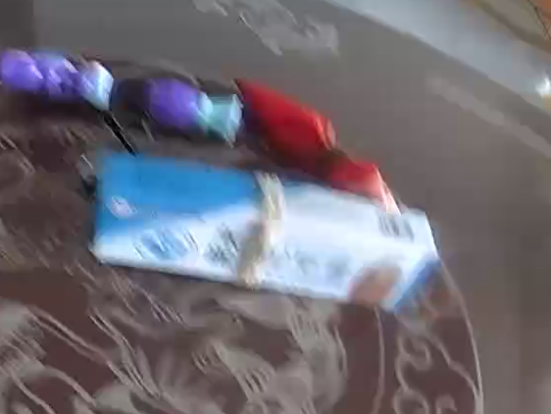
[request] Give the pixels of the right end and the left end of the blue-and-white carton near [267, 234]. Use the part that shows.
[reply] [436, 270] and [94, 207]
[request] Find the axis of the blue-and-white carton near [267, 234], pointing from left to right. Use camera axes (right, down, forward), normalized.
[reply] [0.95, 0.16, 0.25]
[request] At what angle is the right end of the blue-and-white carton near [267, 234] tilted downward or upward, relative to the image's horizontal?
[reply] 10° down
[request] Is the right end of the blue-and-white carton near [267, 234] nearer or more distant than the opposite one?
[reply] more distant
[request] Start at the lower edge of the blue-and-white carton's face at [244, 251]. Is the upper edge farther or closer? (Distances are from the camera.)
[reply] closer
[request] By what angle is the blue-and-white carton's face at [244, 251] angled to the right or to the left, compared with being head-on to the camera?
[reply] 3° right
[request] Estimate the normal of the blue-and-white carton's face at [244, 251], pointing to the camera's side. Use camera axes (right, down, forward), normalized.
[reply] [0.07, 0.72, -0.69]
